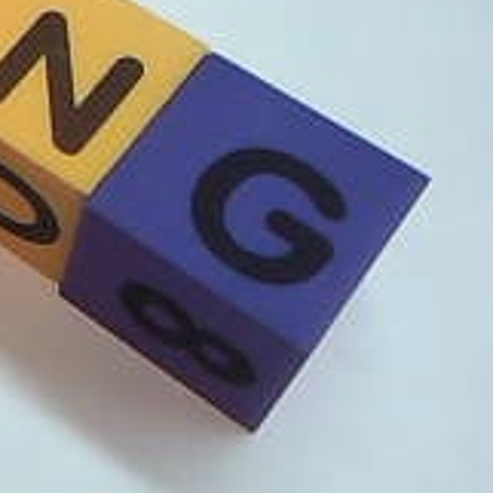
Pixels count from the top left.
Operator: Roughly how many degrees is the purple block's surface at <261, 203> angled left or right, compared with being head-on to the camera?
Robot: right by 15°
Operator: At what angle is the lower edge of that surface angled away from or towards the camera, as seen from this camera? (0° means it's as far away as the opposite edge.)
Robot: towards by 27°
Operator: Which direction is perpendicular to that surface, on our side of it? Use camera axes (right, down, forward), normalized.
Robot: [0.22, -0.42, -0.88]
